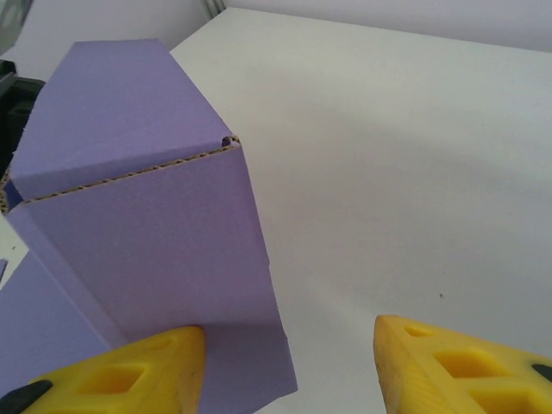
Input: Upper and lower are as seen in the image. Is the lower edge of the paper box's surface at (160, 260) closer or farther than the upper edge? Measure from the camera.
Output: Farther
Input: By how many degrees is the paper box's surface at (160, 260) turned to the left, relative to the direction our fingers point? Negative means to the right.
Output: -16
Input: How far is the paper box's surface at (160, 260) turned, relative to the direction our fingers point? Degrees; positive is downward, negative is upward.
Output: 6
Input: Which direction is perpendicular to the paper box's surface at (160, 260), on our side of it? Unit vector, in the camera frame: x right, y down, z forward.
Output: [0.27, 0.51, -0.82]
